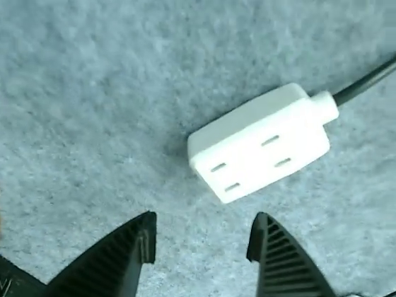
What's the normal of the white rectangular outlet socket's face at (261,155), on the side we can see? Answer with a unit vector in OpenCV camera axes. [0.05, 0.56, -0.82]
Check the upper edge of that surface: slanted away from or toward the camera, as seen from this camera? toward
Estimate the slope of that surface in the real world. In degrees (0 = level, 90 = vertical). 2°
